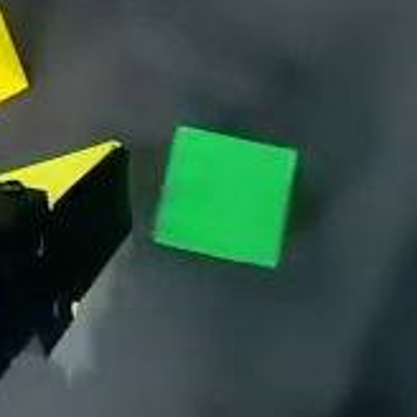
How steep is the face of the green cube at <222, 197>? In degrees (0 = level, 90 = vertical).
1 deg
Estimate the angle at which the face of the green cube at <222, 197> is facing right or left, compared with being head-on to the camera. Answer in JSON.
{"direction": "left", "degrees": 2}
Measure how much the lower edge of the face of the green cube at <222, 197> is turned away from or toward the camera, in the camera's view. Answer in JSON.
{"direction": "toward", "degrees": 4}
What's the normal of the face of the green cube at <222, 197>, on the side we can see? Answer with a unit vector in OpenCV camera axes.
(-0.06, -0.04, -1.00)
